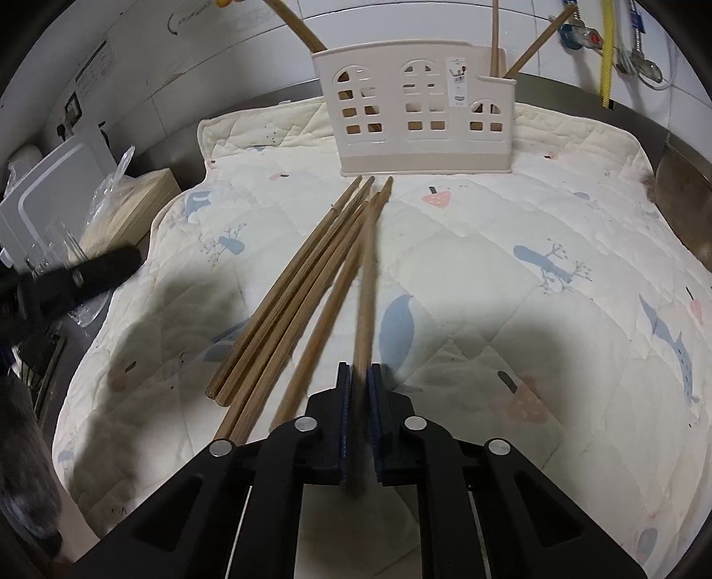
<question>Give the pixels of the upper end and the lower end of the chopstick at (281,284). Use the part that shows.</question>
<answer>(362,177) and (209,398)</answer>
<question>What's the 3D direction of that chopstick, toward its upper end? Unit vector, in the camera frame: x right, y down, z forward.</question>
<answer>[0.36, -0.72, 0.60]</answer>
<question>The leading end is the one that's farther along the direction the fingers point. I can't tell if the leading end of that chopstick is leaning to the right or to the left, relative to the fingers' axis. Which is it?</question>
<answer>Right</answer>
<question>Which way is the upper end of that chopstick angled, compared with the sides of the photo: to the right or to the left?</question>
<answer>Right</answer>
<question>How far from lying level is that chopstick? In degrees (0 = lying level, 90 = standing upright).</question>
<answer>1°</answer>
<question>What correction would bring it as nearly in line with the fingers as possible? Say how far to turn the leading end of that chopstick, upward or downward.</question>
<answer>Turn it down by 38°</answer>
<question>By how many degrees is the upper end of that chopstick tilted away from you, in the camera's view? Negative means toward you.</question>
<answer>39</answer>
